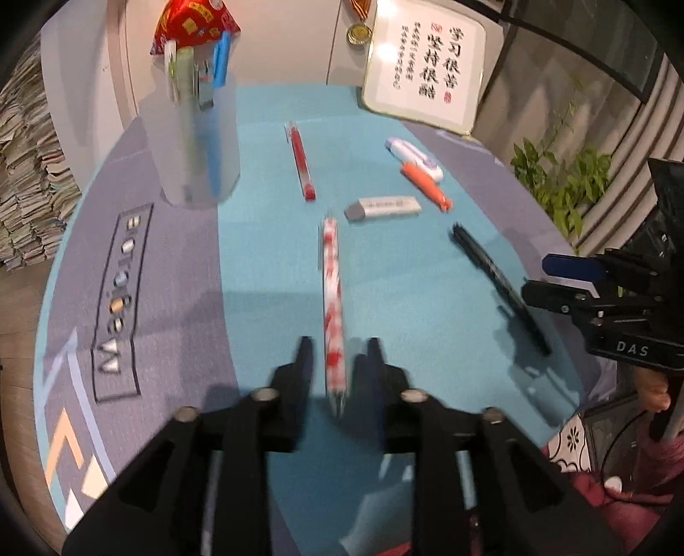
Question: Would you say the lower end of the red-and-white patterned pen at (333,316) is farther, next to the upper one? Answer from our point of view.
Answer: No

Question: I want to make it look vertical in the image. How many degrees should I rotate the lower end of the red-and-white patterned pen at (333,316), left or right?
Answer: Turn it left by 3 degrees

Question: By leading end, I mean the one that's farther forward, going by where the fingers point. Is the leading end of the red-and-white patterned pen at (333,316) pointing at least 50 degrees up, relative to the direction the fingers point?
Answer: No

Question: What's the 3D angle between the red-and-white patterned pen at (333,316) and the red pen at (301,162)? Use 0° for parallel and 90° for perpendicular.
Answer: 11 degrees

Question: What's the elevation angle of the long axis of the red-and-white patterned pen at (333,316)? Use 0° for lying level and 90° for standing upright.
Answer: 0 degrees

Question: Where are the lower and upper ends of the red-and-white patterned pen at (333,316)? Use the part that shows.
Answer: (338,415) and (329,217)

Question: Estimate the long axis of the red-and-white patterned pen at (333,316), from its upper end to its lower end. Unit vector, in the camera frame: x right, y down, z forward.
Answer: (0.06, 0.84, -0.54)

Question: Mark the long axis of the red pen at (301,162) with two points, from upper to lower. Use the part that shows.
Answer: (290,123) and (311,202)

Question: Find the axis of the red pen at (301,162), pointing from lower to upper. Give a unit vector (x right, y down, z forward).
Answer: (-0.25, -0.83, 0.50)

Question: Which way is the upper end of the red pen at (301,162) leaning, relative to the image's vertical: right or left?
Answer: Left

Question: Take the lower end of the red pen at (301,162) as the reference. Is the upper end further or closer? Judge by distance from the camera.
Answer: Further

